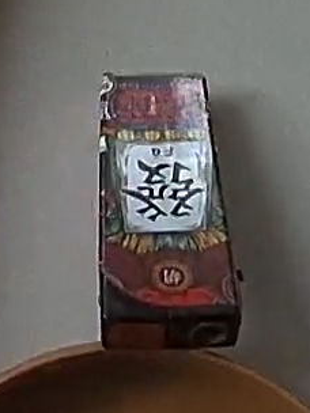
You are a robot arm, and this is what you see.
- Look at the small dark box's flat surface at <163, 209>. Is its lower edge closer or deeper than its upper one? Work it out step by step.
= Normal (right, down, forward): x=0.01, y=-0.56, z=-0.83
Result: Closer.
